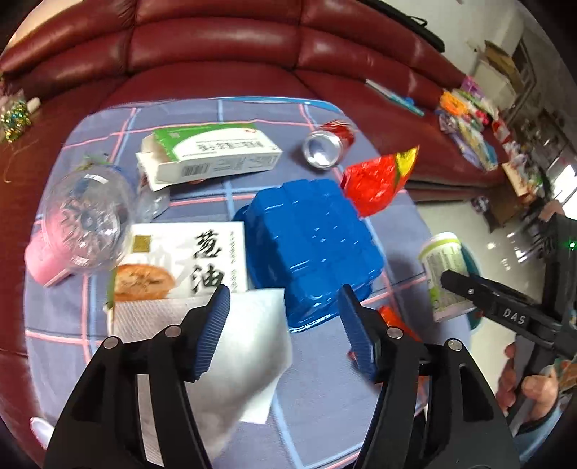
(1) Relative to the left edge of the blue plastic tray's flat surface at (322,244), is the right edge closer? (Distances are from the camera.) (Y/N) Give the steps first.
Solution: Normal (right, down, forward): [0.25, -0.49, -0.83]
Result: N
